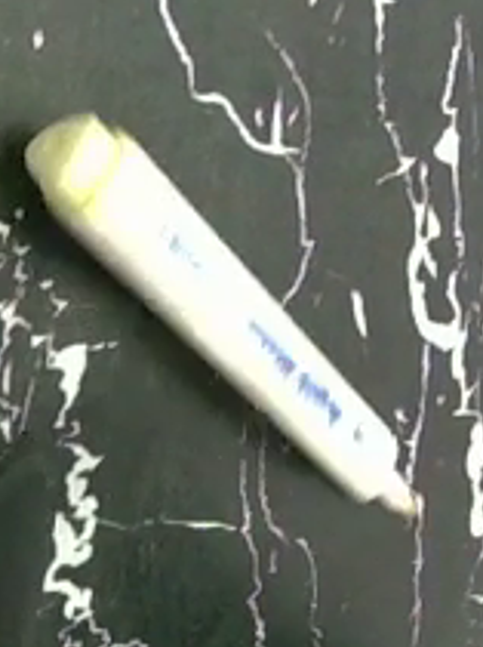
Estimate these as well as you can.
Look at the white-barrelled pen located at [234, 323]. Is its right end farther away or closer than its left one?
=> farther away
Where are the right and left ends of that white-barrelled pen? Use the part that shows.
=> [420, 509] and [42, 132]
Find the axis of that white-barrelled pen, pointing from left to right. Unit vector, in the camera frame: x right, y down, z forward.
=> (0.48, 0.48, 0.73)
